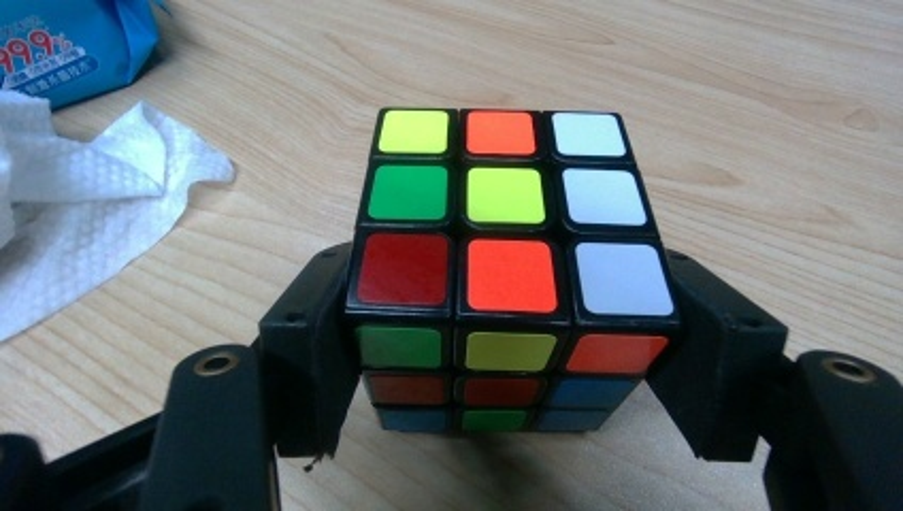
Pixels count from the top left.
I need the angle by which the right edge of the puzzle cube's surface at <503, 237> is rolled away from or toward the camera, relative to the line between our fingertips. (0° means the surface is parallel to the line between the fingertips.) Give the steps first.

Normal (right, down, forward): (0.03, -0.57, -0.82)
Line between the fingertips: (1.00, 0.01, 0.01)
Result: 1 degree away.

